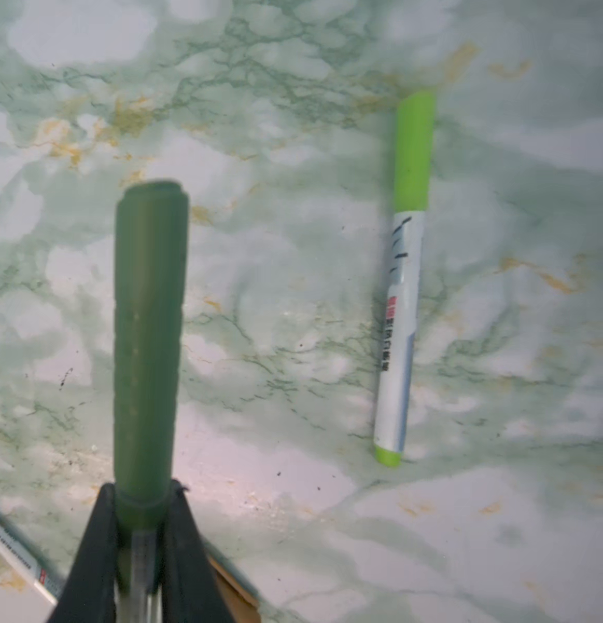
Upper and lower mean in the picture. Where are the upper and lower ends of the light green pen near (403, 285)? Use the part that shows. (419, 91) and (388, 465)
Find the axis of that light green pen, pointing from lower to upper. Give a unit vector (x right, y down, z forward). x=0.06, y=-0.99, z=-0.08
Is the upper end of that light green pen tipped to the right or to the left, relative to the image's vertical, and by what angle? 5 deg right
